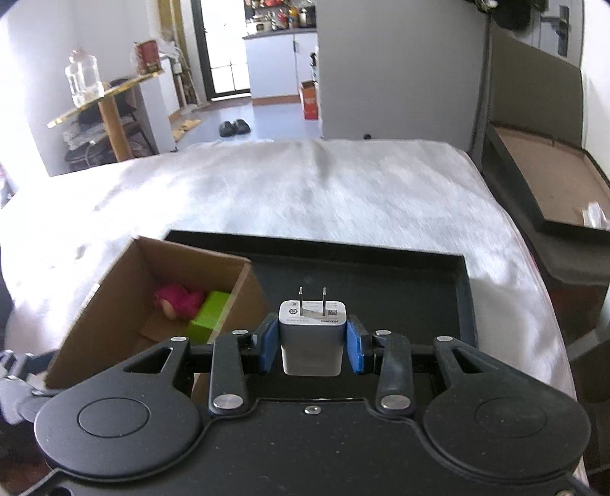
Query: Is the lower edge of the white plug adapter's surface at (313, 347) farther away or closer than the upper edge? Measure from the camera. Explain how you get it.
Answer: Normal (right, down, forward): [-0.05, 0.34, -0.94]
Result: Farther away
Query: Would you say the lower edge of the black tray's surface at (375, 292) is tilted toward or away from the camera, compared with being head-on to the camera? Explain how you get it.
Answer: Normal (right, down, forward): [-0.09, -0.69, -0.72]
Result: Toward
